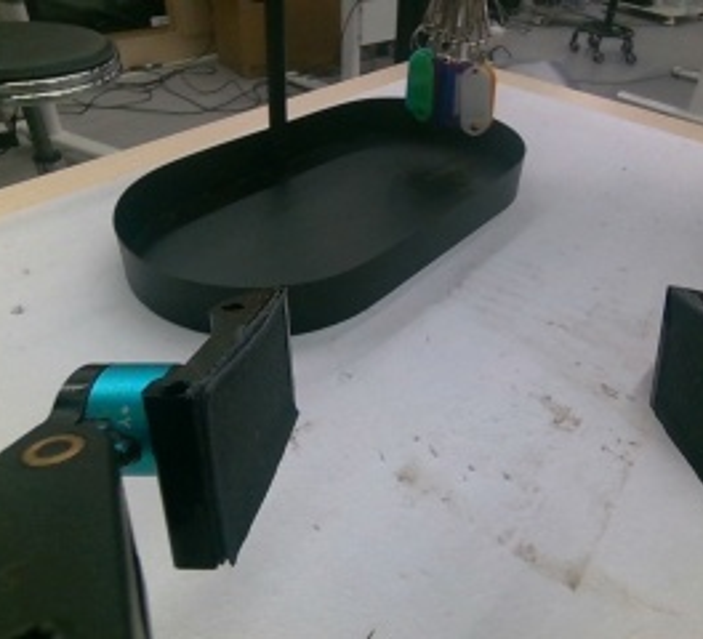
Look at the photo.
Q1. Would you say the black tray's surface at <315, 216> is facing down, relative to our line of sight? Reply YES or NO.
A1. NO

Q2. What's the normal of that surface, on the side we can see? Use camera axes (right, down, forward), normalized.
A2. [0.02, -0.76, -0.65]

